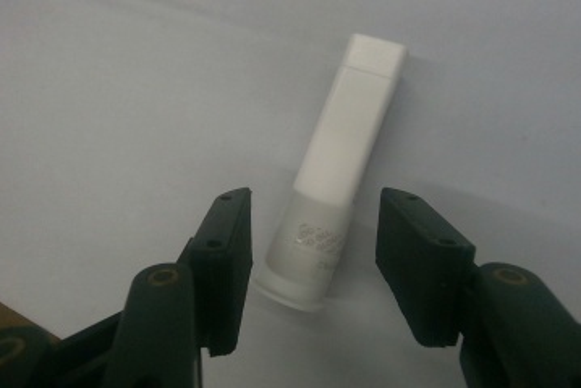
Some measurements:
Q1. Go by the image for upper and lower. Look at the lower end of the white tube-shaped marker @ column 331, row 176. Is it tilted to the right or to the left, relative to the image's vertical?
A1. left

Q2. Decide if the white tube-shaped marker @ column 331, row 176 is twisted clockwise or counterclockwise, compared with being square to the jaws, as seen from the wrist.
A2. CW

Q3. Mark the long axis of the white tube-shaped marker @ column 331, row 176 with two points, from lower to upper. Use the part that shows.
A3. column 287, row 306 and column 377, row 38

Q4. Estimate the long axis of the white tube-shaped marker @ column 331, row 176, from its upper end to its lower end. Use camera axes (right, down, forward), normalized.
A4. (-0.32, 0.95, -0.03)

